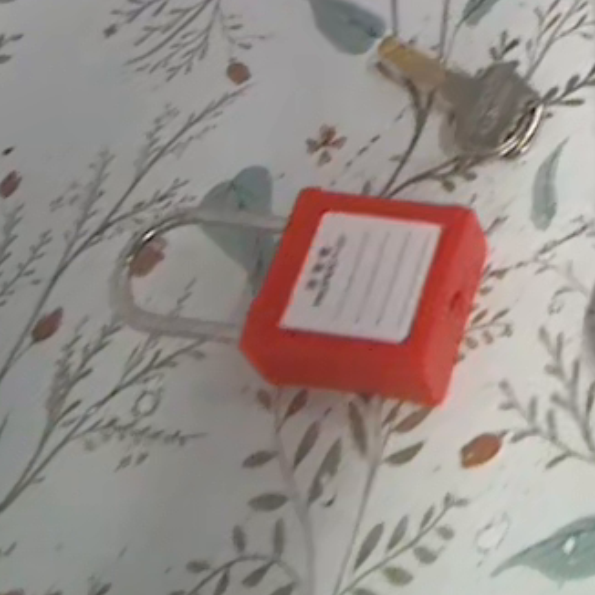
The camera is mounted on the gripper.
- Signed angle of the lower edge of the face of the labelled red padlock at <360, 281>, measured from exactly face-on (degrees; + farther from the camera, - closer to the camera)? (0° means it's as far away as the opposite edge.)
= -26
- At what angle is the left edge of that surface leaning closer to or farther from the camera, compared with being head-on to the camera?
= farther by 17°
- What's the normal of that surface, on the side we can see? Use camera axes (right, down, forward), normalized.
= (-0.30, -0.42, -0.85)
